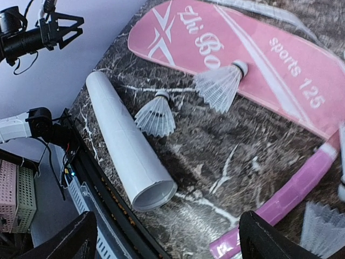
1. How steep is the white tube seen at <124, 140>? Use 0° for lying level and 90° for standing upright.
0 deg
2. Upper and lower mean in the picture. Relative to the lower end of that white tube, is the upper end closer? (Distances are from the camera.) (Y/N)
N
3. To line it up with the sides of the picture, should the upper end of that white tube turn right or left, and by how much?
turn it right by 27 deg
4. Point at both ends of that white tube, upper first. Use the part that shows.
<92, 72> and <160, 205>
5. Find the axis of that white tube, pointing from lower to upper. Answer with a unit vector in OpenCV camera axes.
(-0.49, -0.58, 0.64)
